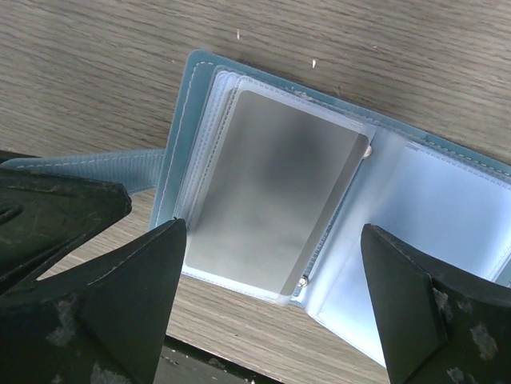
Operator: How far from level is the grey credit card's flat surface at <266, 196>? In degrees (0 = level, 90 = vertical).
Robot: 12°.
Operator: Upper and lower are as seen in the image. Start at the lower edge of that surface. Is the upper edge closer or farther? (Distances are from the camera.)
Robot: Closer.
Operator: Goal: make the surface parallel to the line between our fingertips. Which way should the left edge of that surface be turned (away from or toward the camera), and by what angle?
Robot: Turn it 2° toward the camera.
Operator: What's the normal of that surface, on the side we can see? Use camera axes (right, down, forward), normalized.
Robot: (-0.09, 0.40, -0.91)
